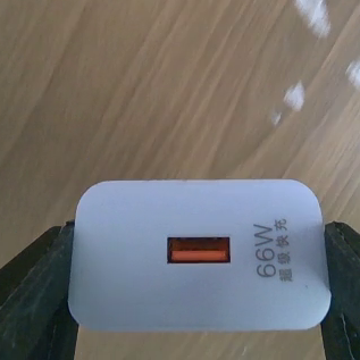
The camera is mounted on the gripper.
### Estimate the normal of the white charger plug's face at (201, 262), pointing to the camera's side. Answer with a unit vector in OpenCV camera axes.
x=-0.04, y=-0.21, z=-0.98

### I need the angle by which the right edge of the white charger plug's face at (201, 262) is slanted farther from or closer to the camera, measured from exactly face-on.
0°

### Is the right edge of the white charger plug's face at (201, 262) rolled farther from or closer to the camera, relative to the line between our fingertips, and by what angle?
0°

